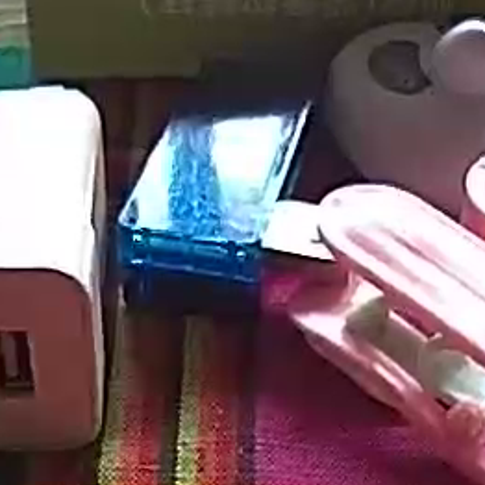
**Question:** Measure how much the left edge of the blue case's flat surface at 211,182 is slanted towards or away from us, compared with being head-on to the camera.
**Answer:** Towards by 1 degree

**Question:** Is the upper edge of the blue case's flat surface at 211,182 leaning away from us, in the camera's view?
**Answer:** Yes

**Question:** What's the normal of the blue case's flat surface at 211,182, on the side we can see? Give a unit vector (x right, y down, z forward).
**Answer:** [0.03, -0.77, -0.64]

